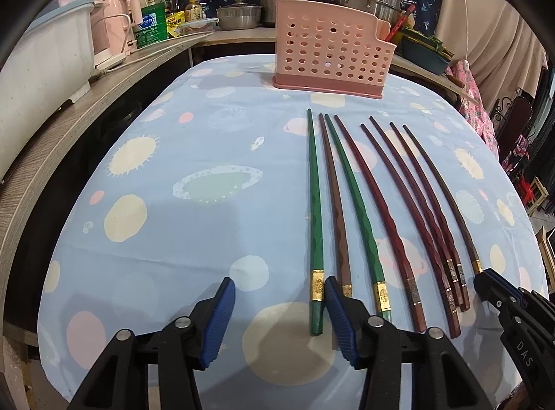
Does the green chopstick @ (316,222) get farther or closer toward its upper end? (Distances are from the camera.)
Farther.

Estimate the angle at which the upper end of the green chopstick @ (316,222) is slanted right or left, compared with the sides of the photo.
Left by 2 degrees.

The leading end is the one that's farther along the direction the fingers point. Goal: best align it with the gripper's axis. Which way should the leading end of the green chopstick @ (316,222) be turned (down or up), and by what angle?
Turn it down by 43 degrees.

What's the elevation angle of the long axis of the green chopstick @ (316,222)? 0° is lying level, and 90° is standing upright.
0 degrees.

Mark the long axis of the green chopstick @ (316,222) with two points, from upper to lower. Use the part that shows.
(309,109) and (315,335)

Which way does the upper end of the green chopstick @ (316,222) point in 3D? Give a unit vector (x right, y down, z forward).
(0.07, -0.80, 0.60)

